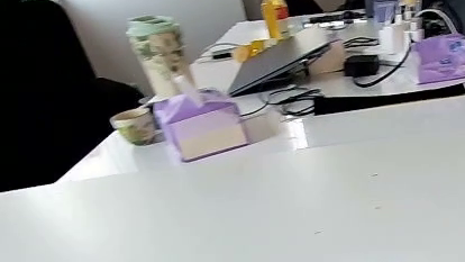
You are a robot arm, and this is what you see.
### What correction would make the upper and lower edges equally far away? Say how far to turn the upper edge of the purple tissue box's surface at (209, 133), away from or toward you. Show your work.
Normal (right, down, forward): x=0.19, y=0.16, z=-0.97
Result: turn it away from me by 9 degrees

